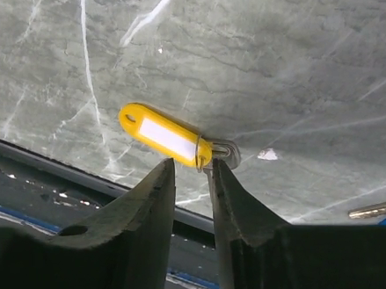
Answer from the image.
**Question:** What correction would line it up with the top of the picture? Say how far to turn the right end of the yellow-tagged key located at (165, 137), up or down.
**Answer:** Turn it up by 29°

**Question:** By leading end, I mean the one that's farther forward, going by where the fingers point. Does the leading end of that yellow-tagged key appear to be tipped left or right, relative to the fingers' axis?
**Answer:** Left

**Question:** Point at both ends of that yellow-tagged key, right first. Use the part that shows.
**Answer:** (209, 161) and (119, 111)

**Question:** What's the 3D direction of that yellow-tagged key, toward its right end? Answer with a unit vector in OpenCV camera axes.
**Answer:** [0.87, 0.48, 0.04]

